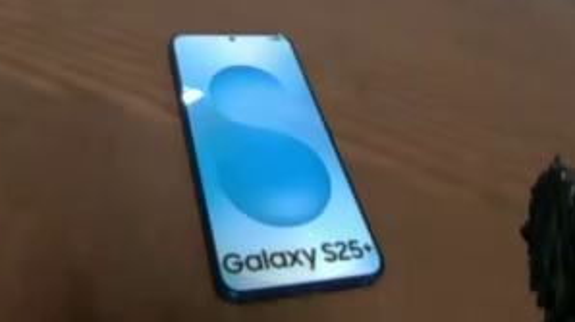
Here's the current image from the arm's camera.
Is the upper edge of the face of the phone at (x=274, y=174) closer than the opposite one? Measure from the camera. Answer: No.
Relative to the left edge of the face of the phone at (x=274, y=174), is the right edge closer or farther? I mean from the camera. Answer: Farther.
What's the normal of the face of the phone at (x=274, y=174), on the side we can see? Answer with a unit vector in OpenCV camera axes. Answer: (0.25, -0.63, -0.73)
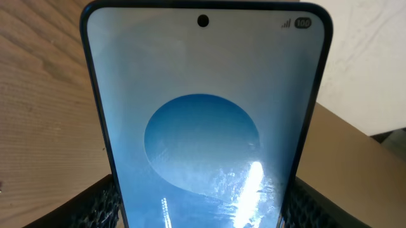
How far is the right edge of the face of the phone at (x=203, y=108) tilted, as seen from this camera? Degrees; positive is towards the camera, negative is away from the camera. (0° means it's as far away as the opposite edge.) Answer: 4
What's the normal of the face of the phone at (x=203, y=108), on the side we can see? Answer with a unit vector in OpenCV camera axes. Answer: (-0.06, 0.40, -0.91)
